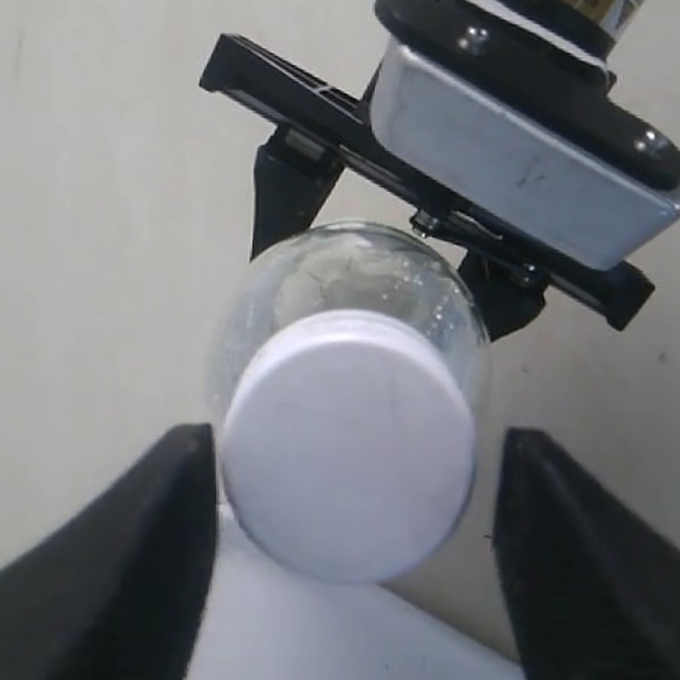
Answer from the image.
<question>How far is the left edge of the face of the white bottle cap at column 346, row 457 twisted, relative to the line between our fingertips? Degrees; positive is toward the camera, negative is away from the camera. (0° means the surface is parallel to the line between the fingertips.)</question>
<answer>-7</answer>
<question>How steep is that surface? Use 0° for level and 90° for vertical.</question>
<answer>12 deg</answer>
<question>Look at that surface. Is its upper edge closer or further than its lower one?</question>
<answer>Closer</answer>
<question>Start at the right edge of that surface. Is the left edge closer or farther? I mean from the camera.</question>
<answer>Farther</answer>
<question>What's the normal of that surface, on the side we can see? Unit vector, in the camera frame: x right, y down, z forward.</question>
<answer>[-0.15, 0.15, -0.98]</answer>
